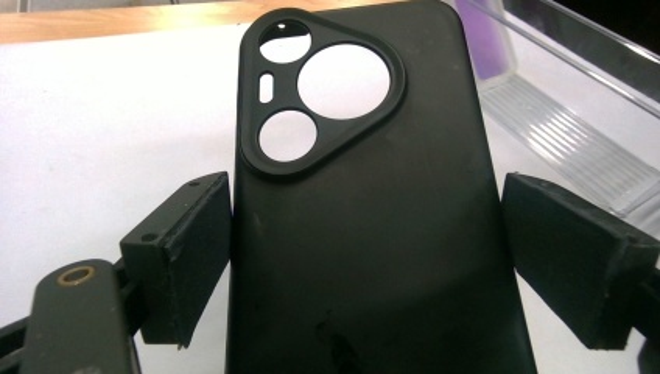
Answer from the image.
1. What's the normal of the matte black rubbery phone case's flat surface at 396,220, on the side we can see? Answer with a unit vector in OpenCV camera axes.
(-0.03, -0.35, -0.94)
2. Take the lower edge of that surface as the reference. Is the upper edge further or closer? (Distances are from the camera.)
further
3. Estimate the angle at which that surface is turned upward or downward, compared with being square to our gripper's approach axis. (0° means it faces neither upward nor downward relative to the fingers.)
up by 38°
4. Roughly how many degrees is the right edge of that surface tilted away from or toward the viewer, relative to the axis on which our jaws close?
toward by 1°
